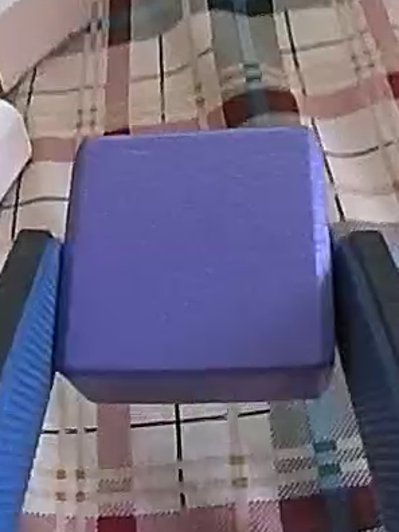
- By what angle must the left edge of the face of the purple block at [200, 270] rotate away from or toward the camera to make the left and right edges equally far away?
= Turn it toward the camera by 6°
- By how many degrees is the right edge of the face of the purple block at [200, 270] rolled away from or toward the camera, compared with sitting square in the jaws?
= Toward the camera by 6°
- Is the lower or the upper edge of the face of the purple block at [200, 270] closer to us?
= The lower edge
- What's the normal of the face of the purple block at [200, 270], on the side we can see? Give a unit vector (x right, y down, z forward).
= [-0.09, -0.37, -0.92]
